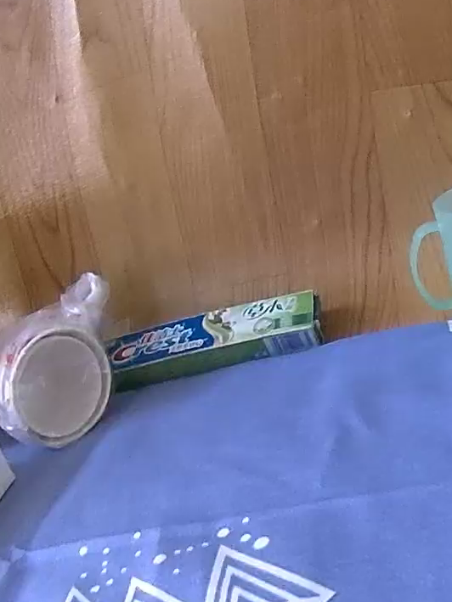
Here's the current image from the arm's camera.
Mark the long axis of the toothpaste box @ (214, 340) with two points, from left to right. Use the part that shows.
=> (110, 370) and (320, 315)
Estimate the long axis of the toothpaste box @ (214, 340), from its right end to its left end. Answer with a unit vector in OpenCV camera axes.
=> [-0.94, 0.21, 0.25]
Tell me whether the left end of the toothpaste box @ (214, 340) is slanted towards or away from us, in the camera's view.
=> away
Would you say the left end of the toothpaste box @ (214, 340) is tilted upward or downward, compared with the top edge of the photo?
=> down
